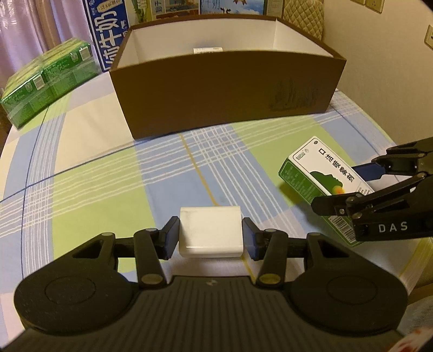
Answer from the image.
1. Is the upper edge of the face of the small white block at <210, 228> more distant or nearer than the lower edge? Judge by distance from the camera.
More distant
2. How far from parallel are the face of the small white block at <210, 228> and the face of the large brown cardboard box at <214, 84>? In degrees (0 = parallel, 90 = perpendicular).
89°
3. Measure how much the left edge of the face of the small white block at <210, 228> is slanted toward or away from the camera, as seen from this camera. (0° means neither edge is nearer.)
Away from the camera by 2°
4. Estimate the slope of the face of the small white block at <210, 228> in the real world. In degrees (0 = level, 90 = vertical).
3°
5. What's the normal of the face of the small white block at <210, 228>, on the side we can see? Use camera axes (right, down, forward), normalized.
[-0.01, -0.51, -0.86]
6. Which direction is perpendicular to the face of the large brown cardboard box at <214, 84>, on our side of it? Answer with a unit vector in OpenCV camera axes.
[0.23, 0.82, -0.52]
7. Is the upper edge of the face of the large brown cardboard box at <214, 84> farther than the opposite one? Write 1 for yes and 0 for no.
0
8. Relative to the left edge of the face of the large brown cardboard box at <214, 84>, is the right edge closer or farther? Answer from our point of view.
Farther
